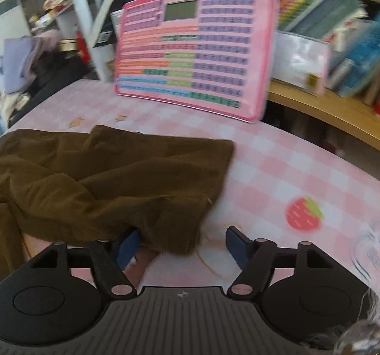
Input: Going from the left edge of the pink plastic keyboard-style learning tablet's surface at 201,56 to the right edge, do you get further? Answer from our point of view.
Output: No.
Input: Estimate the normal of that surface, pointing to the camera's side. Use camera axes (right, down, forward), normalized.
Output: (-0.56, 0.31, -0.77)
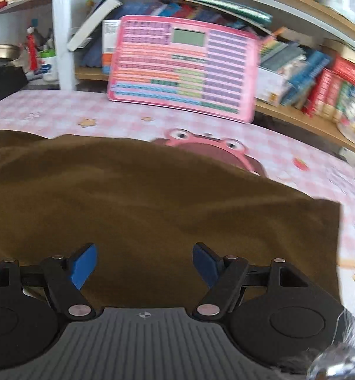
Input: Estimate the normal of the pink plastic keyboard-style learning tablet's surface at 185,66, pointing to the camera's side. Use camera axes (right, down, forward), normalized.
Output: (-0.03, 0.29, -0.96)
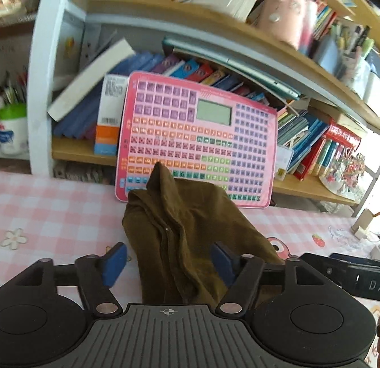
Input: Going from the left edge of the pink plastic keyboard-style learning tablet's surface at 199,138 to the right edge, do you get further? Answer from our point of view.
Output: Yes.
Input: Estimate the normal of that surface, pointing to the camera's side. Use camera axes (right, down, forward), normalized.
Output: (0.37, 0.11, -0.92)
